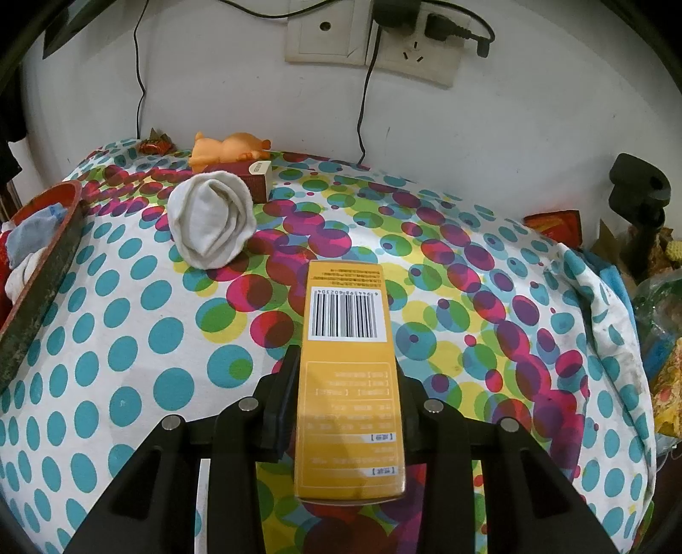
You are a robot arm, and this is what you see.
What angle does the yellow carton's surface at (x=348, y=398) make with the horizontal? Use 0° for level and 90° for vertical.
5°.
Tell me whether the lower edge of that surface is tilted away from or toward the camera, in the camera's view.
Toward.
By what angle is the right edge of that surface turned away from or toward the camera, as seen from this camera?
Away by 2°.
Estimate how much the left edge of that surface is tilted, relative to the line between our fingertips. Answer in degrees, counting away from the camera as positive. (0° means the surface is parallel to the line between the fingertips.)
-1
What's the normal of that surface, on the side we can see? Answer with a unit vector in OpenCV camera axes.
[0.01, -0.67, -0.74]
